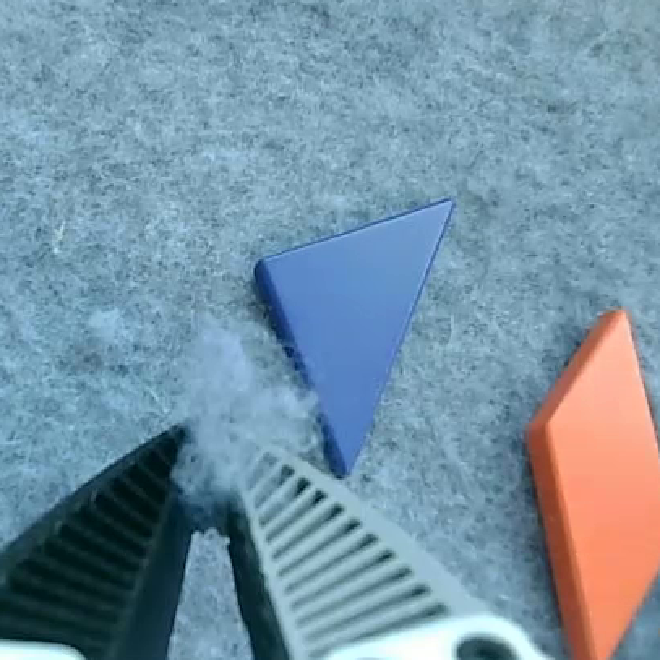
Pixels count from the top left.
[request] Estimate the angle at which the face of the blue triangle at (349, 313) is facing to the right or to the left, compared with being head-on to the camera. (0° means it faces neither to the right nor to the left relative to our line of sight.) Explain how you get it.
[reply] Normal (right, down, forward): x=0.25, y=-0.20, z=-0.95
Result: right by 16°
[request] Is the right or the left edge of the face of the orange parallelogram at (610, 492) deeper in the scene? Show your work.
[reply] Normal (right, down, forward): x=0.27, y=-0.21, z=-0.94
Result: right
